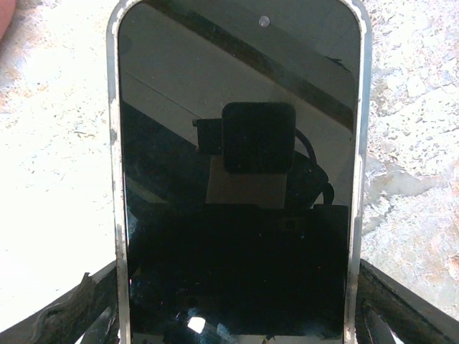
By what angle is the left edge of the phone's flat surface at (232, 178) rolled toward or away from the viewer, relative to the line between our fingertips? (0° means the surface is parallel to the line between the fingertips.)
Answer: 2 degrees away from the viewer
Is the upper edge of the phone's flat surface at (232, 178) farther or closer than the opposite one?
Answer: closer
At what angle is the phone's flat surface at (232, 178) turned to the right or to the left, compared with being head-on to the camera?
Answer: 3 degrees to the left
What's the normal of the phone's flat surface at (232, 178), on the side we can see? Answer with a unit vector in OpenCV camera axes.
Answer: [-0.05, 0.12, -0.99]
